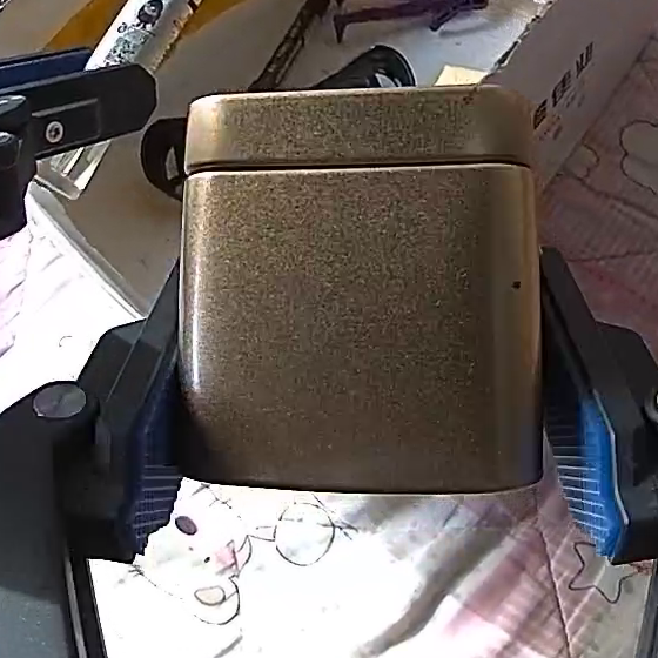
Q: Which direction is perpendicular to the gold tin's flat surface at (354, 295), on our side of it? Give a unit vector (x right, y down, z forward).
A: (-0.19, 0.04, -0.98)
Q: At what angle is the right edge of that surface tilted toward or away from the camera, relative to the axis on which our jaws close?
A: toward by 8°
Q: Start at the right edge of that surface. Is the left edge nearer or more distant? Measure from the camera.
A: more distant
